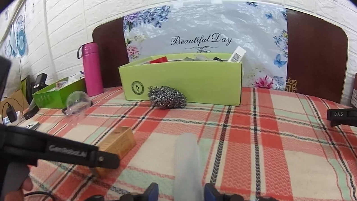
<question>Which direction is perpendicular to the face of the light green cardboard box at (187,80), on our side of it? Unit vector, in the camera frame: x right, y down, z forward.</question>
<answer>(-0.36, 0.40, -0.85)</answer>
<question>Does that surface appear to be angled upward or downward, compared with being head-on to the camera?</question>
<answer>down</answer>
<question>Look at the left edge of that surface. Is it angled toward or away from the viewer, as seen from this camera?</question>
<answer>away</answer>
